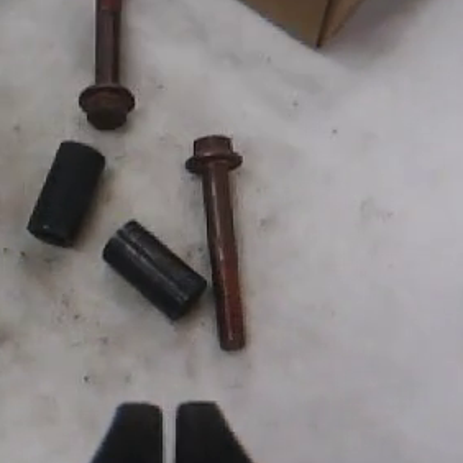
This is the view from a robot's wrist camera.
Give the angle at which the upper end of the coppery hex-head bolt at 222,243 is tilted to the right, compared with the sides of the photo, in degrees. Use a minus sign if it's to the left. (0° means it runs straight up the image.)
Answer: -7
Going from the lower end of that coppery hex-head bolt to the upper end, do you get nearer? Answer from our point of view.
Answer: no
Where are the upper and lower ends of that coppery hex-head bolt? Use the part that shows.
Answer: 210,136 and 235,350
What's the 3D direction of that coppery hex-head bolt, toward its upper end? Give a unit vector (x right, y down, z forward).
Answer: (-0.11, -0.95, 0.28)
